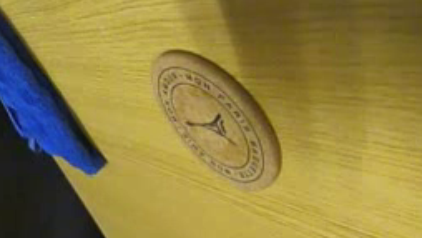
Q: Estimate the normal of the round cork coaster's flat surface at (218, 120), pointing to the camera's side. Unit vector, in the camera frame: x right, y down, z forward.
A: x=-0.63, y=0.62, z=-0.47
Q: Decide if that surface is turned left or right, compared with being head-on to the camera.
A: Left.
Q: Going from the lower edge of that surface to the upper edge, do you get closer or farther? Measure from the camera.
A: Closer.
